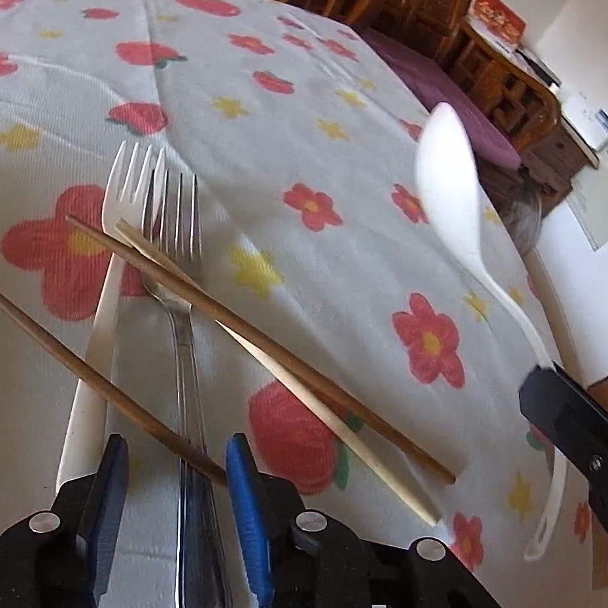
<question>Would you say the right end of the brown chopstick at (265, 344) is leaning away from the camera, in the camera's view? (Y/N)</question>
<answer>Y</answer>
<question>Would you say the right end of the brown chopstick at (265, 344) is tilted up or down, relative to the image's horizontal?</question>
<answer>down</answer>
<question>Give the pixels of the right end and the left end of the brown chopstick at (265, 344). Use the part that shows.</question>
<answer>(454, 481) and (67, 216)</answer>
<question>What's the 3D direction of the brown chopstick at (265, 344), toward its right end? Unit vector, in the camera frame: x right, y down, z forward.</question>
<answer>x=0.80, y=0.56, z=0.19</answer>
